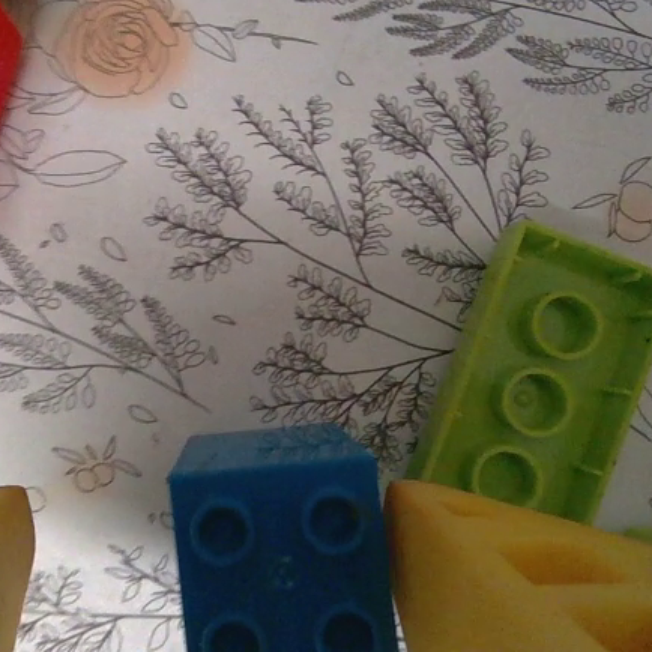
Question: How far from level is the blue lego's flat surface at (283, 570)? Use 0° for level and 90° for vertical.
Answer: 2 degrees

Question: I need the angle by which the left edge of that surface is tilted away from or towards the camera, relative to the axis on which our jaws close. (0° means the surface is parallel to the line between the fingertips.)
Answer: Away from the camera by 5 degrees

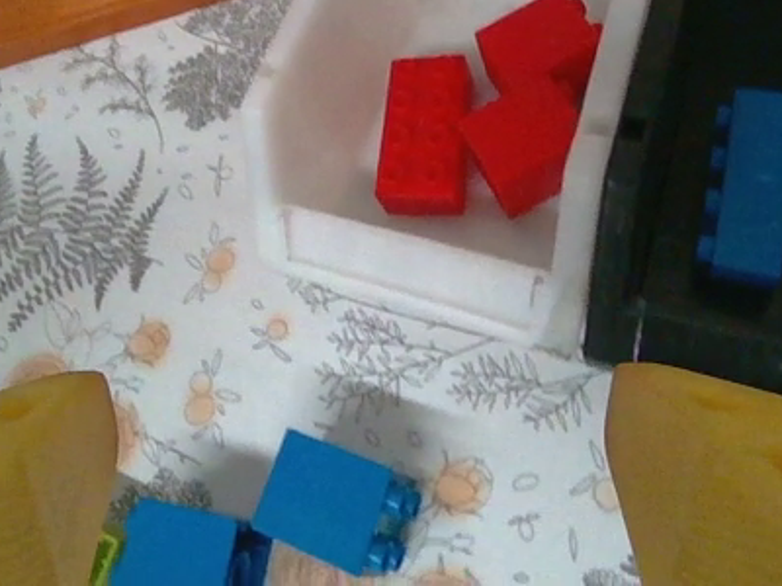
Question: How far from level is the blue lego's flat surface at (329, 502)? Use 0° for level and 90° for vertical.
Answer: 1 degree

